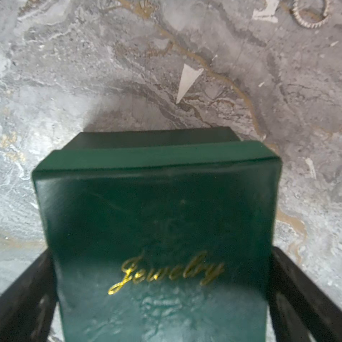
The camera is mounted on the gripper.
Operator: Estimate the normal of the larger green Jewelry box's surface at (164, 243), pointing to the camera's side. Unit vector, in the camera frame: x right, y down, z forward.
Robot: [0.07, 0.39, -0.92]
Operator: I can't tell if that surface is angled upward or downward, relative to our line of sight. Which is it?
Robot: down
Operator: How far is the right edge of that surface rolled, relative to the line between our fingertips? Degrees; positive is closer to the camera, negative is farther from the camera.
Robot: -3
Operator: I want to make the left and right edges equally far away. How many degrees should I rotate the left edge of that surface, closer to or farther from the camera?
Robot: turn it 3 degrees farther from the camera
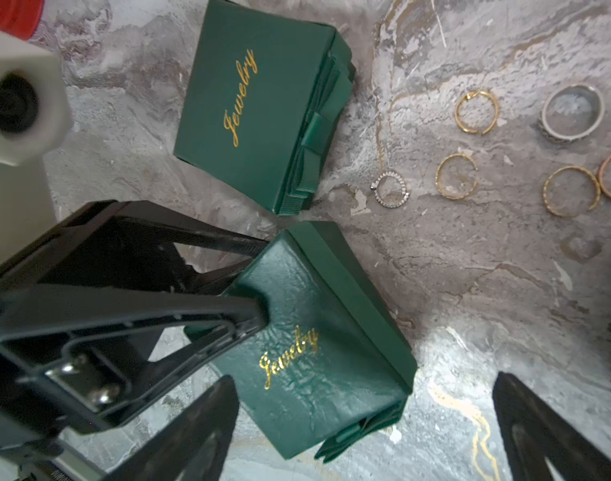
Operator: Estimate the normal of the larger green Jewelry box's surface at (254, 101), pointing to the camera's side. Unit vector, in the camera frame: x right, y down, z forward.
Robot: [-0.57, 0.05, -0.82]
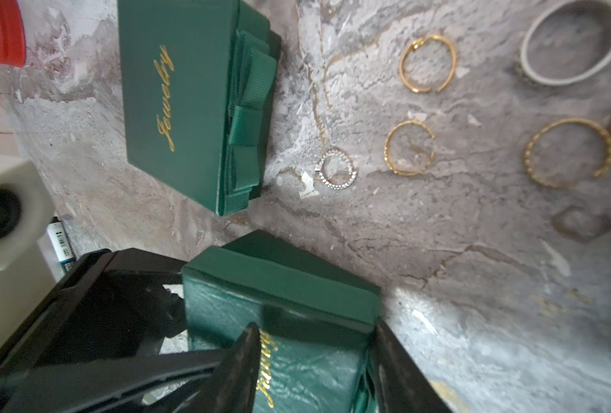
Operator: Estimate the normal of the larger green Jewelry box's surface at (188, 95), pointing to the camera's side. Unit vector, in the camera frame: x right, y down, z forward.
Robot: [-0.51, 0.22, -0.83]
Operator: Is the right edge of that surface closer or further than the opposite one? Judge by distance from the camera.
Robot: closer
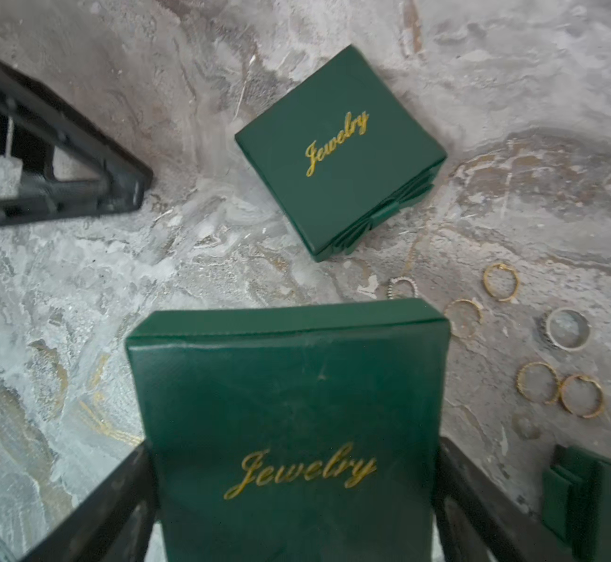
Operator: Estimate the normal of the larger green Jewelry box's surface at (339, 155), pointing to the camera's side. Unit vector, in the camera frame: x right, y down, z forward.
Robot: [-0.14, -0.16, -0.98]
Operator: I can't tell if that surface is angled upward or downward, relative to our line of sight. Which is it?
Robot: up
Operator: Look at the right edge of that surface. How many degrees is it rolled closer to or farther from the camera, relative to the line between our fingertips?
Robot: 9 degrees closer
